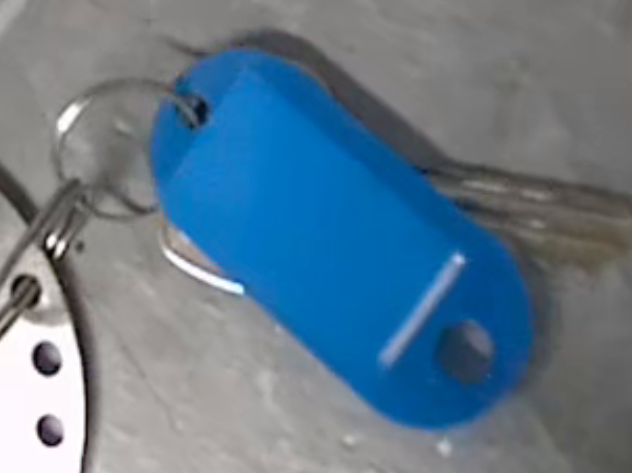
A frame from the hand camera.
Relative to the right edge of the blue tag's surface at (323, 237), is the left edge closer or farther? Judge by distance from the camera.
farther
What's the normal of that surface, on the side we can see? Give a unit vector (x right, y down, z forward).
(-0.30, 0.09, -0.95)
